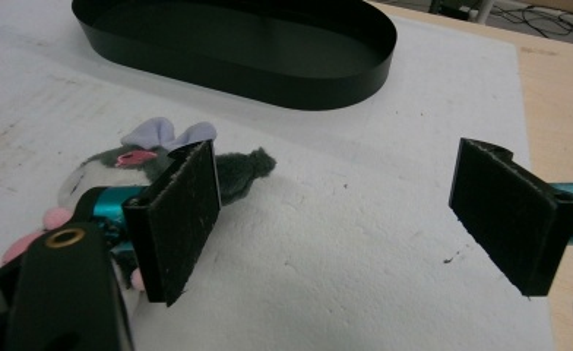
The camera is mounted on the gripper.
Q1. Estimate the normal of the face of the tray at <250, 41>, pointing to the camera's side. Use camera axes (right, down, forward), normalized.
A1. (-0.01, -0.61, -0.79)

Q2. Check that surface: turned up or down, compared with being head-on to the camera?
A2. Up.

